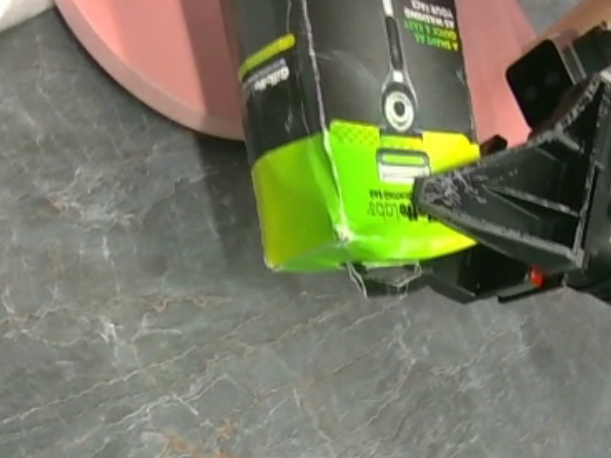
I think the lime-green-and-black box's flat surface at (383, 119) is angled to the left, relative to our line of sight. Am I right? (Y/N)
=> N
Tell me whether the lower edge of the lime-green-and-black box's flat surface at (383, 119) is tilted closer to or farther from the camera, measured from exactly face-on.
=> closer
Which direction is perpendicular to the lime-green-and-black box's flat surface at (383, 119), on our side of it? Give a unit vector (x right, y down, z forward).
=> x=0.55, y=-0.23, z=-0.80
